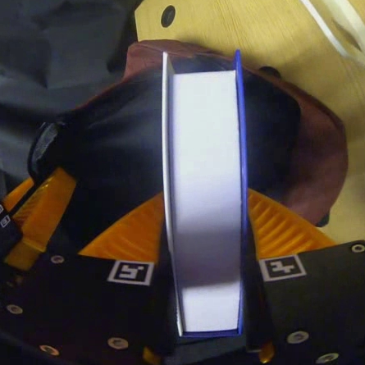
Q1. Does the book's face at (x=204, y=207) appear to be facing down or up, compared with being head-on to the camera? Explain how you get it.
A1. Normal (right, down, forward): (-0.11, 0.07, -0.99)
Result: down

